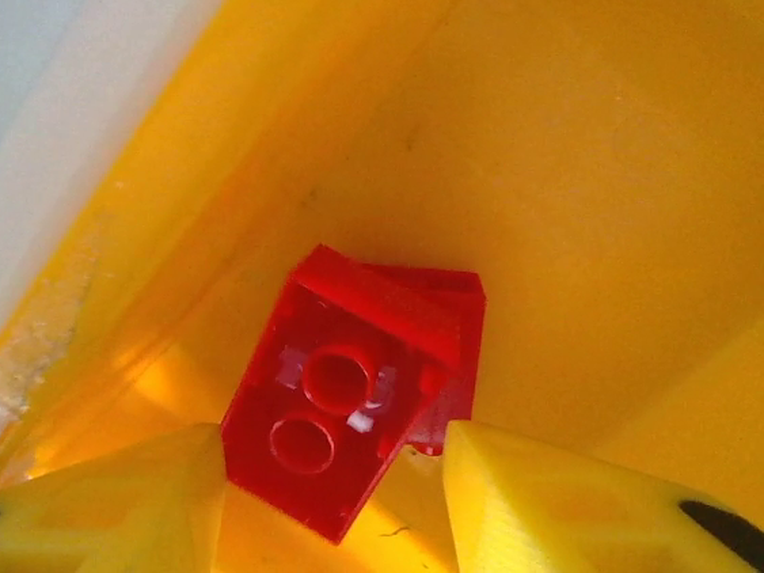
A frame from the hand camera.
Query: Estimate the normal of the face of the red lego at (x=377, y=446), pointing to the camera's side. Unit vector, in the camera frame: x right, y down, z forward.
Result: (0.00, 0.20, -0.98)
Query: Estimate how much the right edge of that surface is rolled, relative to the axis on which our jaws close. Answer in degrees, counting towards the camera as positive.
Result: 6
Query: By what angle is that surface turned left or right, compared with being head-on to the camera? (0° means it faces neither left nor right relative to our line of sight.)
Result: 1 degree left
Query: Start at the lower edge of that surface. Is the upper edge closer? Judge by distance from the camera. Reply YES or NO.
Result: YES
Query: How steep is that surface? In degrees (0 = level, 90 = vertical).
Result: 8 degrees
